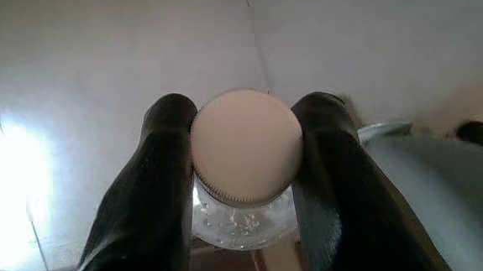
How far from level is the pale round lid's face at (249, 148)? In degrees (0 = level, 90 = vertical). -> 28 deg.
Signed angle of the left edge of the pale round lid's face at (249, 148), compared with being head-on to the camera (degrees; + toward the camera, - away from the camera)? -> 4
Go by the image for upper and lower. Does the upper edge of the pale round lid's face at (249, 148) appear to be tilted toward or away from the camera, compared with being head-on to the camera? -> Away from the camera.
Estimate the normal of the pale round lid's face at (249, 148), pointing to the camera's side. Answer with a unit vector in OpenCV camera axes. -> [0.06, -0.24, -0.97]
